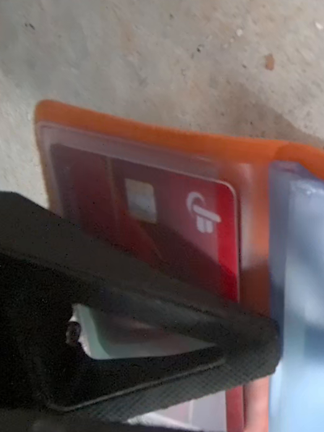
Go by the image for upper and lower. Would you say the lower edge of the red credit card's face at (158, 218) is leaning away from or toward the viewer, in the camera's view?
away from the viewer
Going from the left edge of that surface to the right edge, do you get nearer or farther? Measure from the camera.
nearer
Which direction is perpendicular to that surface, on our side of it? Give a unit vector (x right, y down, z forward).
(-0.63, 0.39, -0.67)
